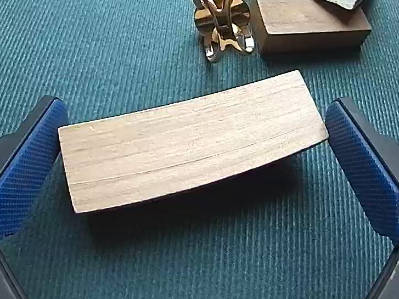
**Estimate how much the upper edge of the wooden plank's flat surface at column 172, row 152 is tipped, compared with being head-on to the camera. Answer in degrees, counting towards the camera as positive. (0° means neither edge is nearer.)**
-15

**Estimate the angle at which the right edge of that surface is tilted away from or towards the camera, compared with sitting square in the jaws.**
Away from the camera by 3°.

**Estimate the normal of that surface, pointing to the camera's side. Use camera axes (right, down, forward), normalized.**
(0.08, -0.26, -0.96)

